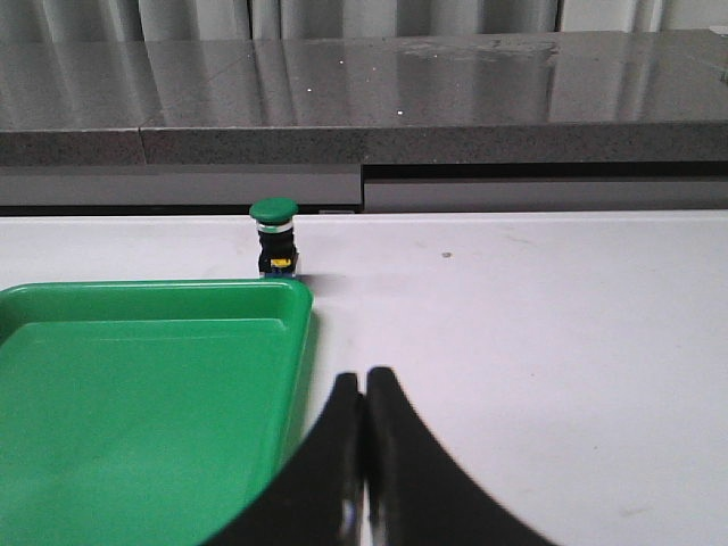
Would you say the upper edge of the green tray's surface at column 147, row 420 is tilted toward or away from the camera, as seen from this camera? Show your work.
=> Normal (right, down, forward): x=-0.03, y=-0.86, z=-0.51
Result: Away from the camera.
